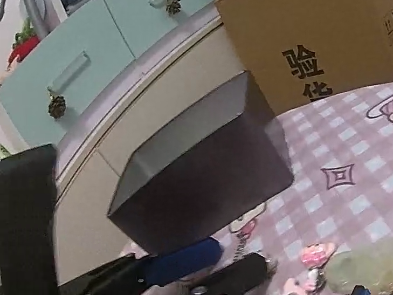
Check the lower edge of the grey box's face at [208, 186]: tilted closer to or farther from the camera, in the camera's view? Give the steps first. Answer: Normal (right, down, forward): (-0.10, 0.49, -0.87)
Result: farther from the camera
